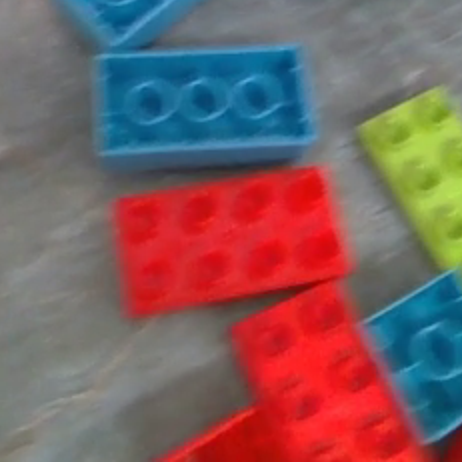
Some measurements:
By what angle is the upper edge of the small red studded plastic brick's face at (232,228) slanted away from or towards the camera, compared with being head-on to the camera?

9 deg away.

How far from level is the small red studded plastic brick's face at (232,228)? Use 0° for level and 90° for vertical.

3 deg.

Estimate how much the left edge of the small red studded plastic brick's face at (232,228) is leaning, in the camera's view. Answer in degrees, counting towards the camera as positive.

8

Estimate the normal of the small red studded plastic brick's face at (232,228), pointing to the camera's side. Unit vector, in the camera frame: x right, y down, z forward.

(0.14, -0.15, -0.98)

